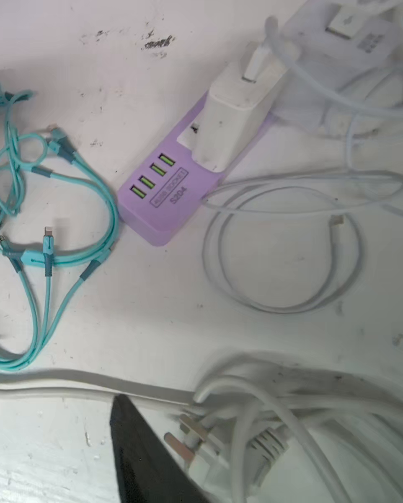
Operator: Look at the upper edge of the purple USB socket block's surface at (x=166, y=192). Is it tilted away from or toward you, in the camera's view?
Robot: away
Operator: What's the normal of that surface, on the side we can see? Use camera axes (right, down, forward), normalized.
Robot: [0.22, -0.26, -0.94]
